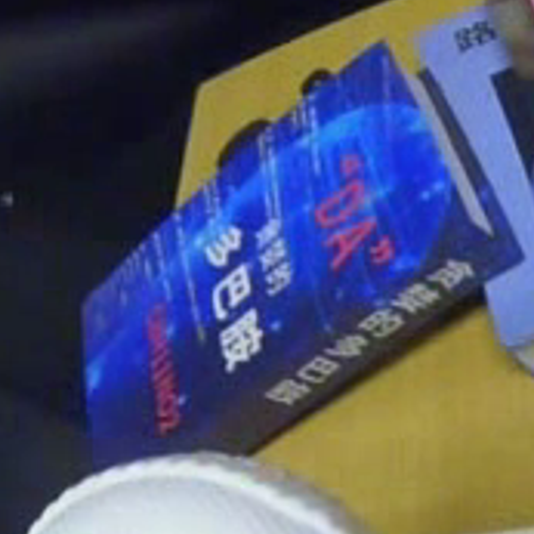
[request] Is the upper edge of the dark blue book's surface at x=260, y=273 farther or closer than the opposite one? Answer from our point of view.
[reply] farther
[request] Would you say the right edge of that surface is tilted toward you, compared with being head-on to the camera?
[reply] yep
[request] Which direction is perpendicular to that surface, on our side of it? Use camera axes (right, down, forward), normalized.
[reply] (-0.77, -0.38, -0.52)
